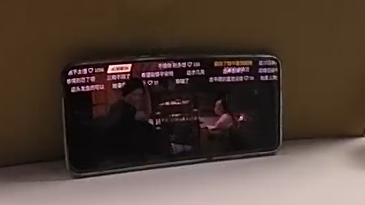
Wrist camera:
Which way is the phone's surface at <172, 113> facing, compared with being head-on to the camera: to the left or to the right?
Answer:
right
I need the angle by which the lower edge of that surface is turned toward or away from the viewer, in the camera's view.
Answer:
away by 3 degrees
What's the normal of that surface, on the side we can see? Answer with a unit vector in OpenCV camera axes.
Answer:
(0.29, 0.03, -0.96)
